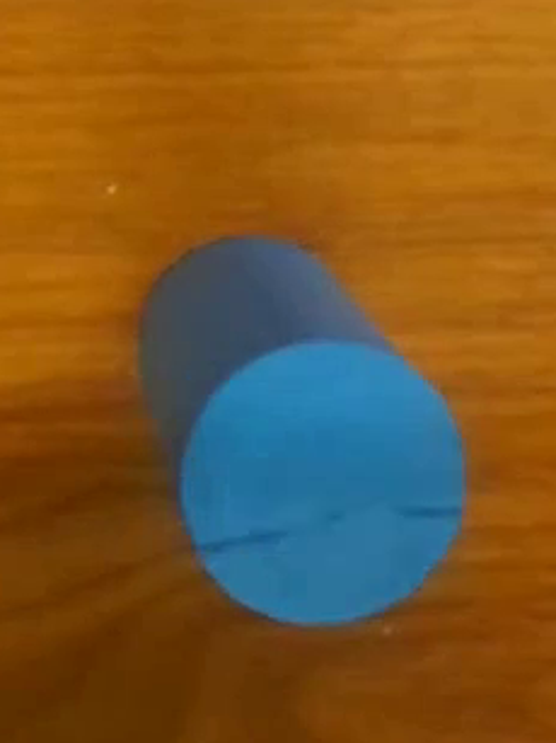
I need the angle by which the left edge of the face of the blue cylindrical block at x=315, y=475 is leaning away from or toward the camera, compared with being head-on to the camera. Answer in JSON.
{"direction": "toward", "degrees": 1}
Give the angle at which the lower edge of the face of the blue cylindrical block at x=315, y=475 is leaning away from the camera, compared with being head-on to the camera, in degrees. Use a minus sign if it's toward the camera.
17
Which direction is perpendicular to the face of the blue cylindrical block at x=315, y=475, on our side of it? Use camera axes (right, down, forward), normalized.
[0.00, 0.24, -0.97]
